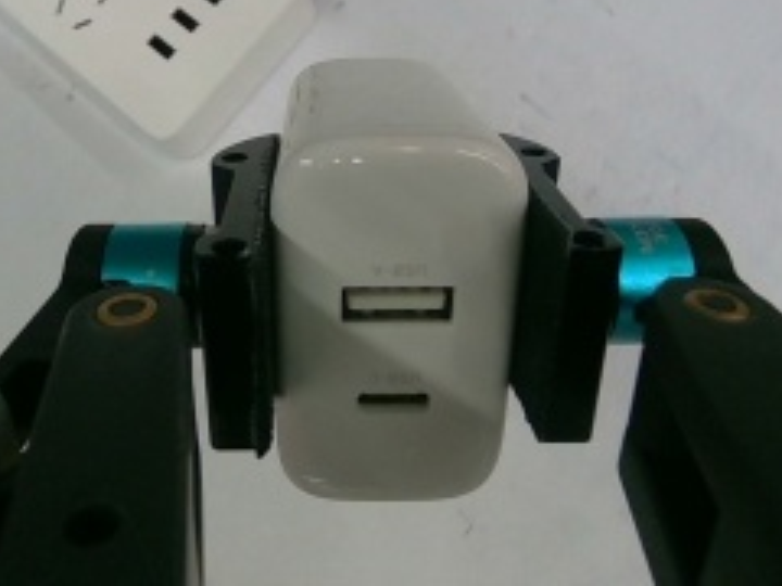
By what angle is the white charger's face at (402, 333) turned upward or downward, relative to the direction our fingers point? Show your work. Normal (right, down, forward): x=0.13, y=0.45, z=-0.88
Fingers: x=-0.11, y=-0.43, z=0.89
Result: 1 degree downward
